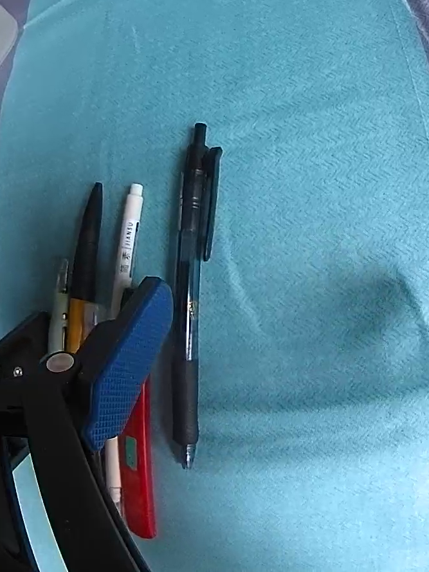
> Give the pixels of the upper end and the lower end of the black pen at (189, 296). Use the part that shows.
(208, 123) and (183, 467)
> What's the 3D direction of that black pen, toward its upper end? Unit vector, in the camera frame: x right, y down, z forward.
(0.08, -1.00, 0.02)
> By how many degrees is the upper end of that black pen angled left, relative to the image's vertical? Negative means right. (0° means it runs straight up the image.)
-4
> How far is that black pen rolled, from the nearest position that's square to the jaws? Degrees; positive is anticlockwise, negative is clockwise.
-3
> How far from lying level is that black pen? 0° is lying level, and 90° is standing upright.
1 degree
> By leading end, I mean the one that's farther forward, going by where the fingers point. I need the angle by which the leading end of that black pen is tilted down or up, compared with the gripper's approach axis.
up by 57 degrees
